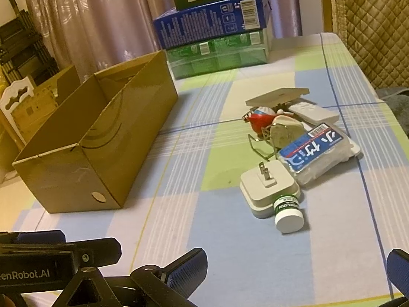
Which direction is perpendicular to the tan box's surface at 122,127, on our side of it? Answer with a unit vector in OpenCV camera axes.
[0.93, -0.10, -0.35]
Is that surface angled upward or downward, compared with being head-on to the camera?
Up
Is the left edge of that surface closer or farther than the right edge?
Closer
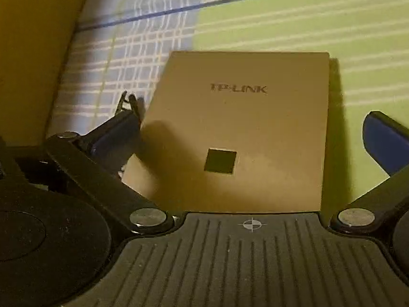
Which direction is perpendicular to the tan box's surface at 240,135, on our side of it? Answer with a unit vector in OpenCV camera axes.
[-0.18, -0.37, -0.91]
